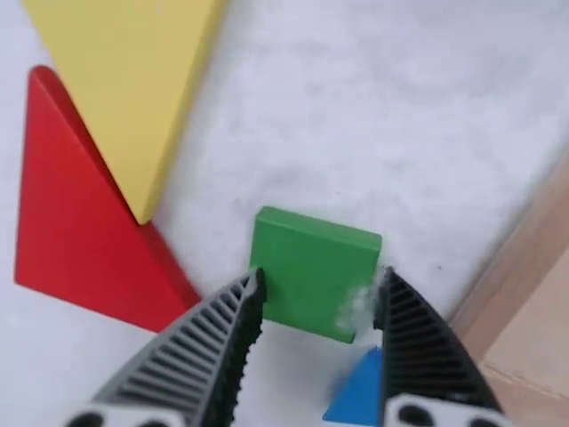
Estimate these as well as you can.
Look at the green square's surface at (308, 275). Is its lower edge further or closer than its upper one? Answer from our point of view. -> further
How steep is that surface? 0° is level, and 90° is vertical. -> 6°
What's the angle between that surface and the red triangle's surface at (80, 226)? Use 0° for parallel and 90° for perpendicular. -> 4°
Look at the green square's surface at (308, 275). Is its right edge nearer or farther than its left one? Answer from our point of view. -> nearer
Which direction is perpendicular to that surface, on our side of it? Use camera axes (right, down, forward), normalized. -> [-0.17, 0.41, -0.90]
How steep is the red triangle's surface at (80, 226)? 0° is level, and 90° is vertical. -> 3°
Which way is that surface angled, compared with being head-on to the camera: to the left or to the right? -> left
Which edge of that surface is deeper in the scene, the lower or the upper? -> lower
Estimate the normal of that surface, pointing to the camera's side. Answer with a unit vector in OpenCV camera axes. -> [-0.12, 0.38, -0.92]
